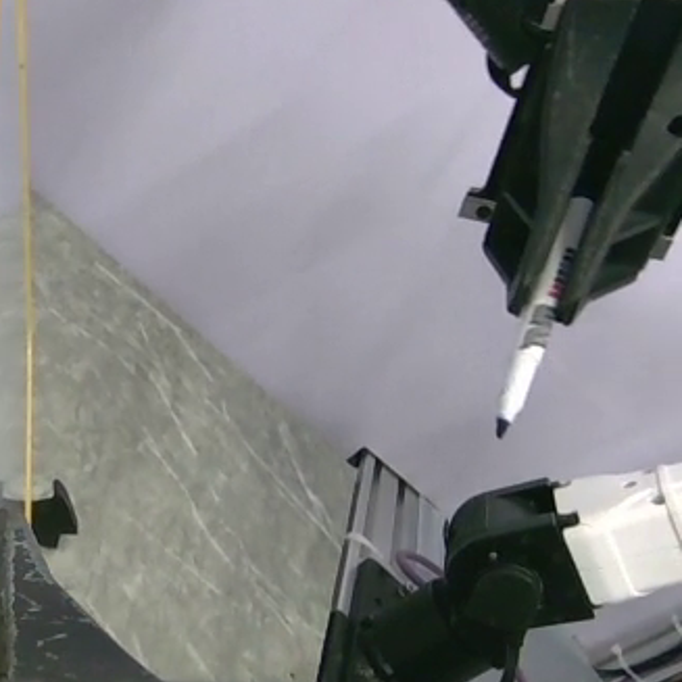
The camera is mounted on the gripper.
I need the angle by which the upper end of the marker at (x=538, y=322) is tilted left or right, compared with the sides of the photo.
18° right.
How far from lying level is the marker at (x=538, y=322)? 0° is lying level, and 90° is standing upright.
29°.
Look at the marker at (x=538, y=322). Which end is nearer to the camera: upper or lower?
The lower end.
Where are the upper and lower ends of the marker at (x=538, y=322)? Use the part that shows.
(x=579, y=198) and (x=500, y=437)
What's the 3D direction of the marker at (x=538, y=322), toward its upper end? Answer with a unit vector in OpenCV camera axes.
(0.30, -0.68, 0.67)
